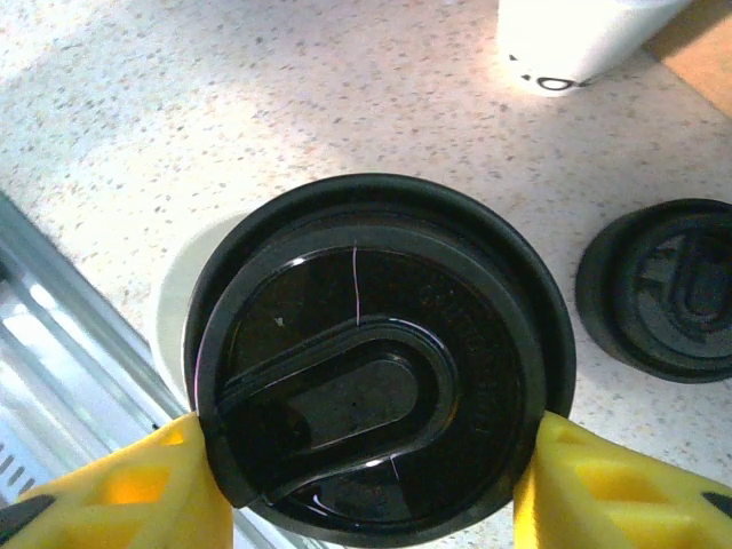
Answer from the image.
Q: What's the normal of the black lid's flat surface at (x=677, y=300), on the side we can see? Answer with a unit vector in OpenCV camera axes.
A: x=-0.20, y=-0.01, z=-0.98
